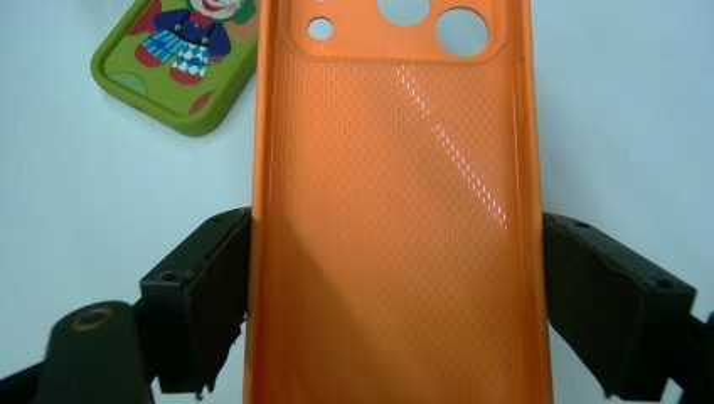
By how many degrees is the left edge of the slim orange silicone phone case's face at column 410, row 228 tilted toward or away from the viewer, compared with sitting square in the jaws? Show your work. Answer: Normal (right, down, forward): [0.01, -0.17, -0.98]
Line between the fingertips: [1.00, 0.01, 0.01]
Result: 0°
